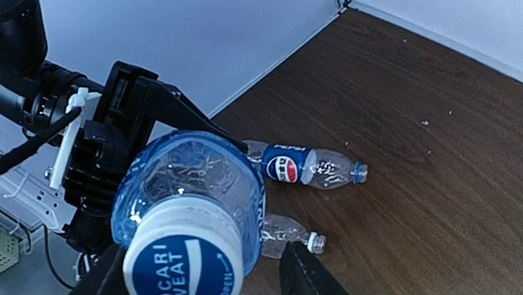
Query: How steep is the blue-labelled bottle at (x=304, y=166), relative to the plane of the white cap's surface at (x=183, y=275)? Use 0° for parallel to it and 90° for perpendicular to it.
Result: 32°.
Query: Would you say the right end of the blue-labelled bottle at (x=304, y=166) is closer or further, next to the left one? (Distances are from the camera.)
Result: Closer.
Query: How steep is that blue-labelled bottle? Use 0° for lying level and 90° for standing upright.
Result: 10°.
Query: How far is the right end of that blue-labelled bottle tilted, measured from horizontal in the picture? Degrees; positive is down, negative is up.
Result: 10
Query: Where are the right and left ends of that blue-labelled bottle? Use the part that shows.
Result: (x=367, y=176) and (x=241, y=155)
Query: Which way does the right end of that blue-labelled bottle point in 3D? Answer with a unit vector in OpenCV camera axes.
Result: [0.93, 0.17, -0.34]
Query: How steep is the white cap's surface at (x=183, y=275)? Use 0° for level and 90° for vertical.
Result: 58°.
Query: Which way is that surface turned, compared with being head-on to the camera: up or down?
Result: Down.
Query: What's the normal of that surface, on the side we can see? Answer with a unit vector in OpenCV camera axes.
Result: [0.17, 0.23, -0.96]
